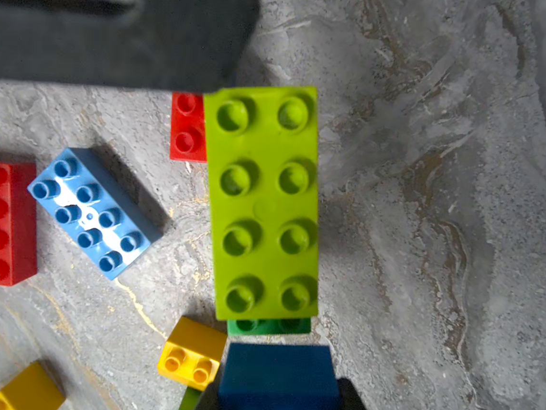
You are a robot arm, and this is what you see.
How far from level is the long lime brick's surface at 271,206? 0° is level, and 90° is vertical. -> 1 deg
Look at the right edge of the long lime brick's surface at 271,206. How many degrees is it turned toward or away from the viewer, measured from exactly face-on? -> 0 deg
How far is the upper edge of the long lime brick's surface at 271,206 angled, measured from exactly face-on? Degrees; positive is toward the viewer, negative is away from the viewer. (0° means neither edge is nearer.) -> 7
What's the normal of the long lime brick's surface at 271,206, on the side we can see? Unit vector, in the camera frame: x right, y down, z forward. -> (0.00, 0.12, -0.99)
